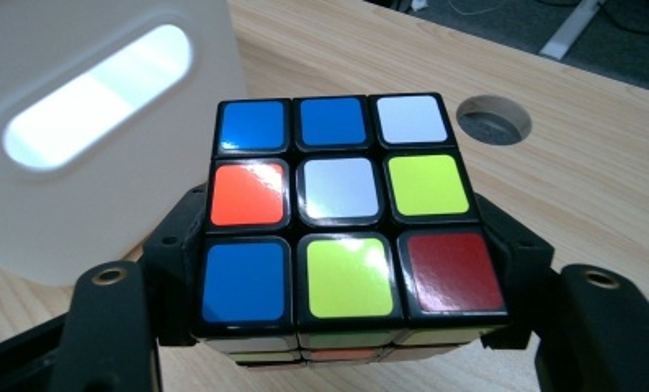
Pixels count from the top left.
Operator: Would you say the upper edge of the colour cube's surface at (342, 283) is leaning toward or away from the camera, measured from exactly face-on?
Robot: away from the camera
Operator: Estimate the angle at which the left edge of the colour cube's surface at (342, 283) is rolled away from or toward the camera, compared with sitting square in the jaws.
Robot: 1 degree away from the camera
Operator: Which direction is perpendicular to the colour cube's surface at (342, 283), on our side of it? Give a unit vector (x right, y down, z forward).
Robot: x=0.04, y=-0.52, z=-0.85
